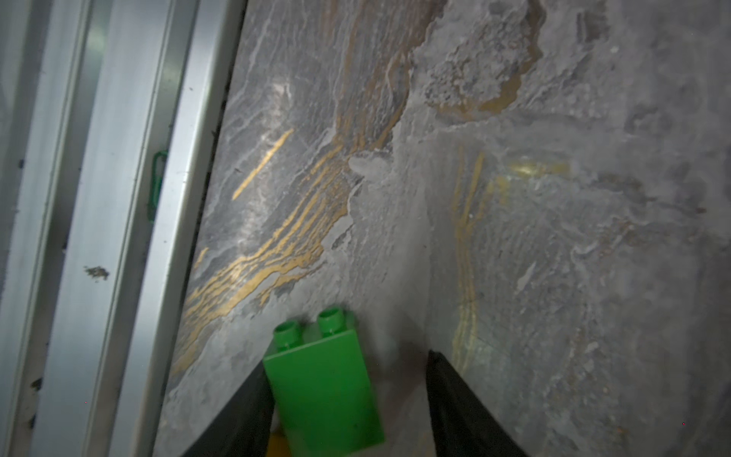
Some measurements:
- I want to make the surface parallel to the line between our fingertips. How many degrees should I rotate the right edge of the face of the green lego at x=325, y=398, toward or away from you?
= Turn it 2 degrees away from me
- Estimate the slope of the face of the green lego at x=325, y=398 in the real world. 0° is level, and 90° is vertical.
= 2 degrees
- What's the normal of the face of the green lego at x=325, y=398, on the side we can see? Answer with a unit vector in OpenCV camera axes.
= (0.04, 0.07, -1.00)
